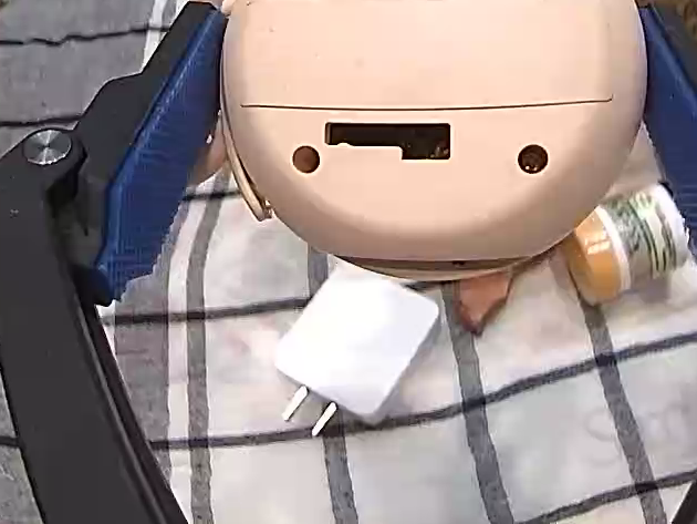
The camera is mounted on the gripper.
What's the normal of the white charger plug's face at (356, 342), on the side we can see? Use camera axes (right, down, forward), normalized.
[-0.13, -0.38, -0.91]
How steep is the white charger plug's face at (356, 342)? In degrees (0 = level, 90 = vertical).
0 deg
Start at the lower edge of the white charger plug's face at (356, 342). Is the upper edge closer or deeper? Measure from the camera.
deeper
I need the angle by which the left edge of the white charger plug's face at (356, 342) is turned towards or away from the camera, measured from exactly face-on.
7 deg away from the camera
